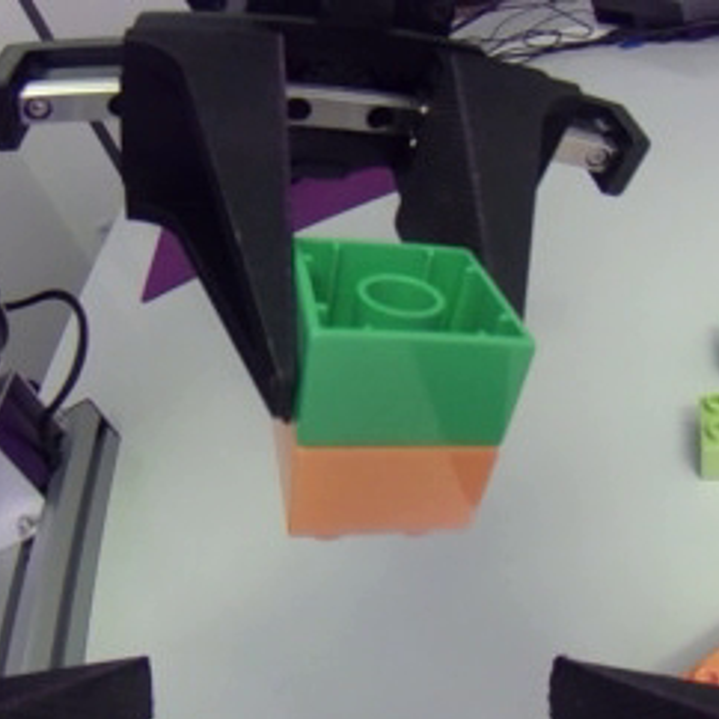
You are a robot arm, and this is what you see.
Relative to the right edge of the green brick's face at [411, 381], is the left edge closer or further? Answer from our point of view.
closer
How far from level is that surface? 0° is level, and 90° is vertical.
89 deg
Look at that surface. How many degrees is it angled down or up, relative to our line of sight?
down by 35 deg
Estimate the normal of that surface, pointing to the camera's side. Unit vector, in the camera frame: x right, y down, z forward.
(0.17, 0.53, -0.83)
